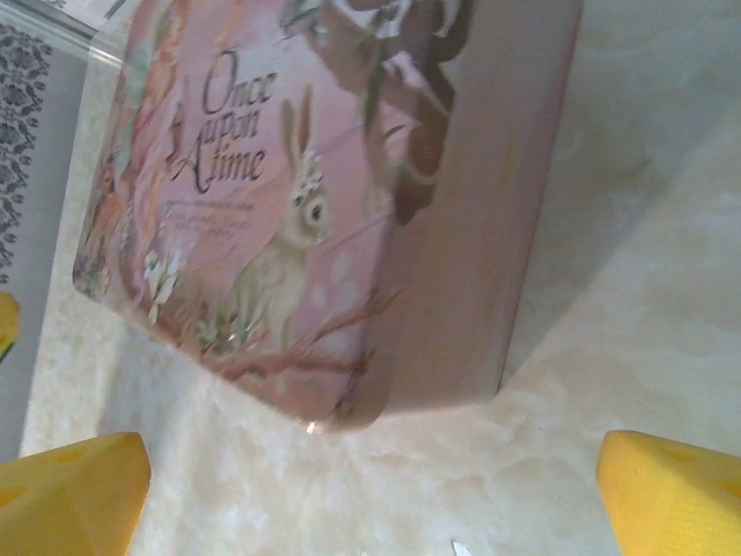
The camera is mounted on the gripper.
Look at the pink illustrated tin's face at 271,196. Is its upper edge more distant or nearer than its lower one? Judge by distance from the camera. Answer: more distant
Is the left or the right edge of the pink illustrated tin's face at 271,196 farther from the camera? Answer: left
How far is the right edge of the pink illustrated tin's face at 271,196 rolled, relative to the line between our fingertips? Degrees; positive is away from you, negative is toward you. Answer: -42
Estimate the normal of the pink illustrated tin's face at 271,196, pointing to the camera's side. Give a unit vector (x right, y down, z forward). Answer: (-0.67, -0.15, -0.73)
